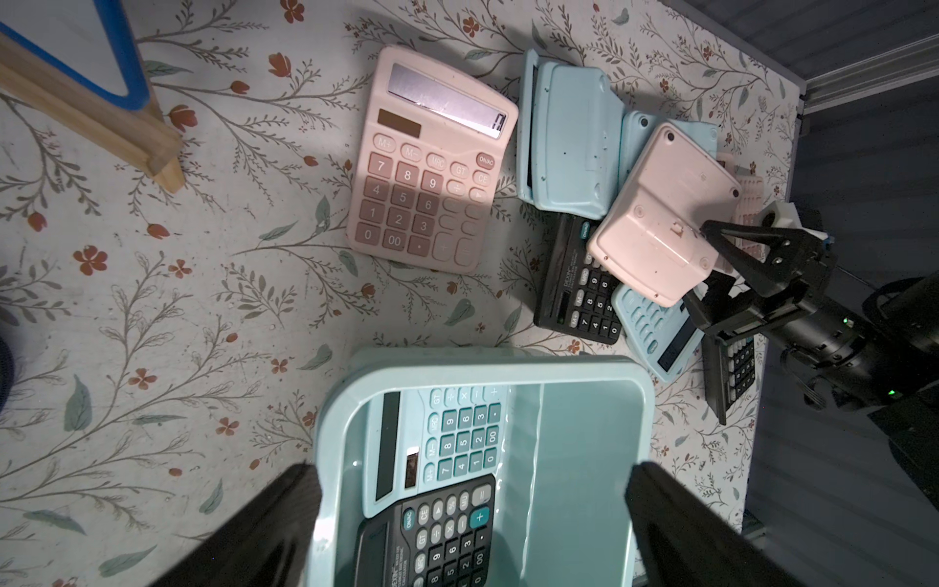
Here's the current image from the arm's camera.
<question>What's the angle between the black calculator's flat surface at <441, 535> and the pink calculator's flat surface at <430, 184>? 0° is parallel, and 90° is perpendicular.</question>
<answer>12°</answer>
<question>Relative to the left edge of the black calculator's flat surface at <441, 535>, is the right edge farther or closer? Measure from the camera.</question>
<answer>farther</answer>
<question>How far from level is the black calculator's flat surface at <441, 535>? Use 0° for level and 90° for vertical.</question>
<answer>9°</answer>
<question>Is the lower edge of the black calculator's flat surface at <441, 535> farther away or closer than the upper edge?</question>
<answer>farther away</answer>
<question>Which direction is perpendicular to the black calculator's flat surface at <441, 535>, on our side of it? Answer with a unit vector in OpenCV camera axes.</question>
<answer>(0.54, 0.11, -0.83)</answer>
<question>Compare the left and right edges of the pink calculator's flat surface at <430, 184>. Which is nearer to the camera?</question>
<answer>left</answer>
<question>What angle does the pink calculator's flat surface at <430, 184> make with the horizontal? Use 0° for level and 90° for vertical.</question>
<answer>8°</answer>
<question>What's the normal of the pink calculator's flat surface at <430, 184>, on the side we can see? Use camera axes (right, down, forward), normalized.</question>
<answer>(0.38, 0.24, -0.89)</answer>
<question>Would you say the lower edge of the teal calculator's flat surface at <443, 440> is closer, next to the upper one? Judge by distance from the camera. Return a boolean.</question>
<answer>false</answer>
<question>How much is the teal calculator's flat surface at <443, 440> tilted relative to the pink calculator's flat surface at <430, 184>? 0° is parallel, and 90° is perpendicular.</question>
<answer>15°</answer>
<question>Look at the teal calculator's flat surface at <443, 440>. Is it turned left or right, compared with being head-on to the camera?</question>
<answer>right</answer>
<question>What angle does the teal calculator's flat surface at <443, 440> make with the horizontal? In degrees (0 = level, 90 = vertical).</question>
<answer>11°</answer>
